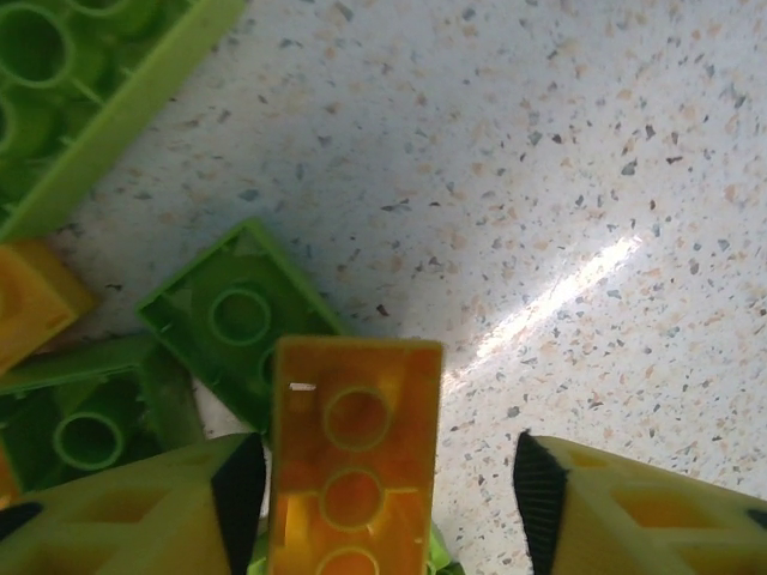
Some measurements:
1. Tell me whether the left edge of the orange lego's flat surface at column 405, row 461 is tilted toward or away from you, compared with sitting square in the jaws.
Toward me.
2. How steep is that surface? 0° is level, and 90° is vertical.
11 degrees.
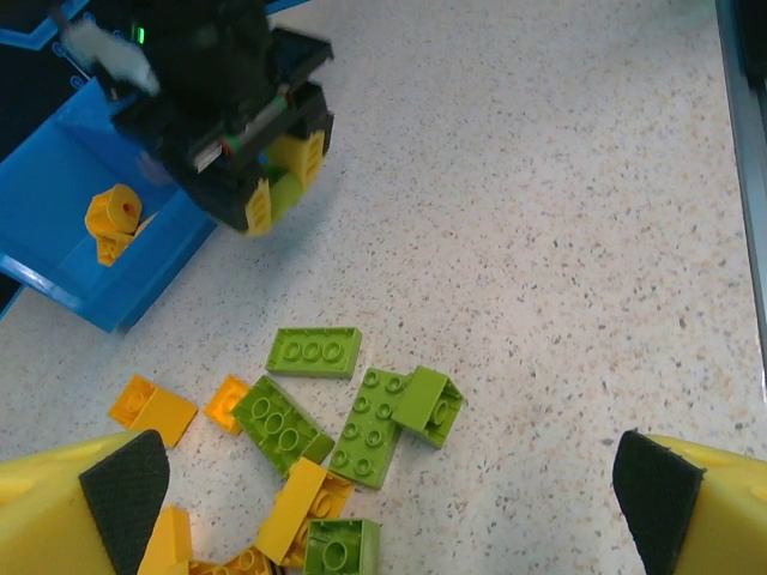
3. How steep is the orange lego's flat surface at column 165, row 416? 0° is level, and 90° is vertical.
89 degrees.
